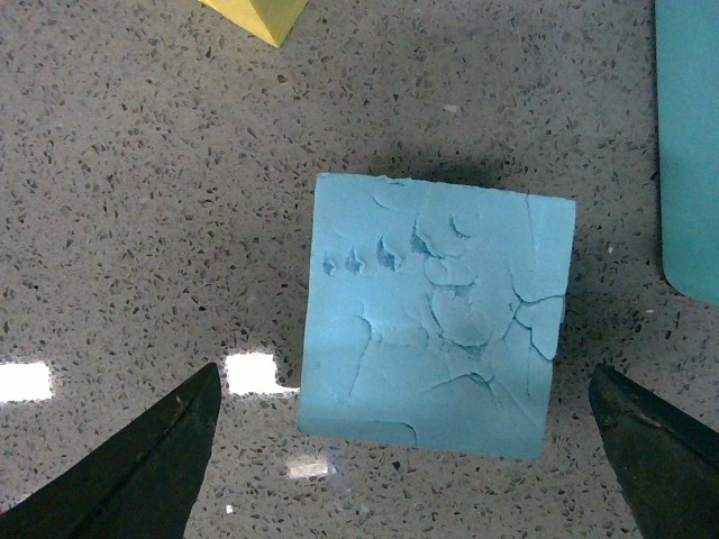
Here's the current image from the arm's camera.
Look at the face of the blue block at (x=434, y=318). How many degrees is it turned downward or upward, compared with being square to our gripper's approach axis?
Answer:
upward by 27°
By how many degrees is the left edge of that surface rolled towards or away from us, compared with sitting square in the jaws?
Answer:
away from us by 4°
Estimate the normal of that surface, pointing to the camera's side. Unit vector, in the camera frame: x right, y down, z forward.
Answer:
x=-0.07, y=0.05, z=-1.00
